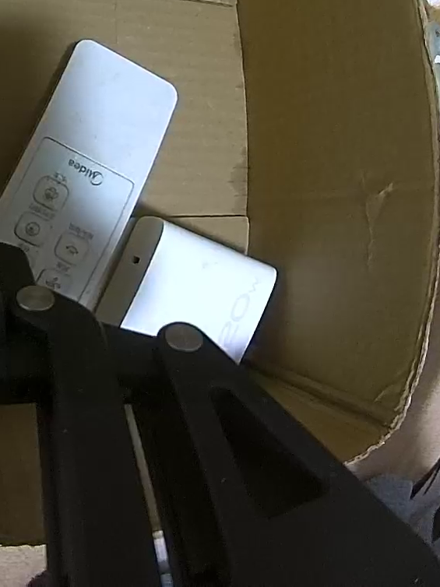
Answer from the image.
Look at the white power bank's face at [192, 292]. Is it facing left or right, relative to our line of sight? right
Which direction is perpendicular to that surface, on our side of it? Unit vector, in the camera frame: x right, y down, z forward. (0.53, 0.16, -0.83)
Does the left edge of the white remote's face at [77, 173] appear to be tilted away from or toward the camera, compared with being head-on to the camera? toward the camera
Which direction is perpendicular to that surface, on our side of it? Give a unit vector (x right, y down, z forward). (0.53, 0.16, -0.84)
